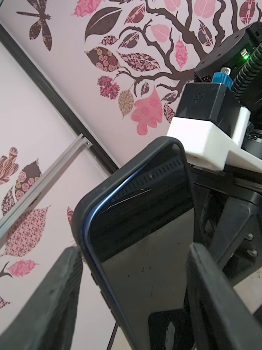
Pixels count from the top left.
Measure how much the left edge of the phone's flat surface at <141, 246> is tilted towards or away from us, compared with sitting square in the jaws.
Towards by 37°.
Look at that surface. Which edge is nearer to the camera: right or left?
Left.
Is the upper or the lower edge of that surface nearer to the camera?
Upper.
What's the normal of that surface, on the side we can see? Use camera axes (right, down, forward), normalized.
[0.61, 0.26, -0.75]
